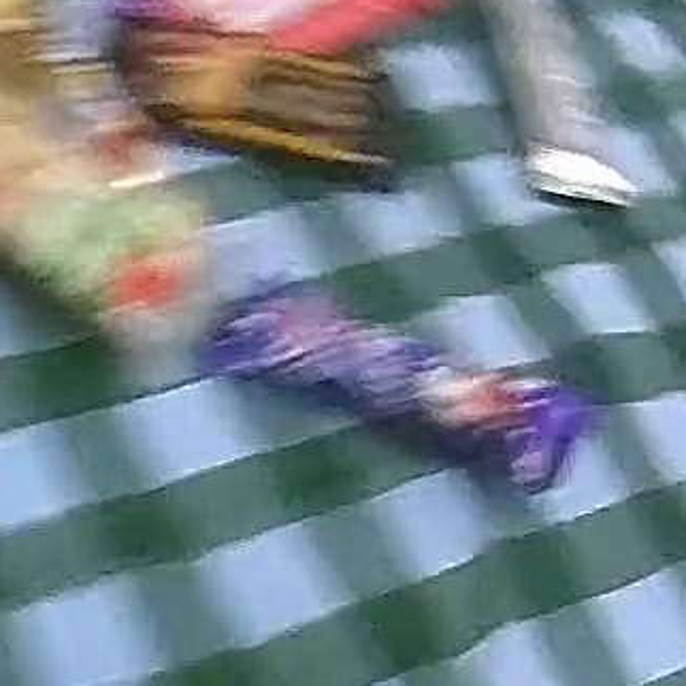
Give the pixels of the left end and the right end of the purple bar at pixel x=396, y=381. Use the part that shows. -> x=210, y=310 and x=579, y=456
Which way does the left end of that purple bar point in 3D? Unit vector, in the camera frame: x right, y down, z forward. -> x=-0.94, y=-0.34, z=0.01
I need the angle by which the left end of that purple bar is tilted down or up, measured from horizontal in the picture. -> 21 deg up
